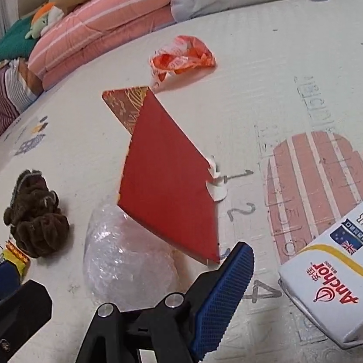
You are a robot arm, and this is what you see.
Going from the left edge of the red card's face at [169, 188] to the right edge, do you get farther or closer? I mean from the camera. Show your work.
Normal (right, down, forward): (0.81, -0.31, -0.50)
Result: farther
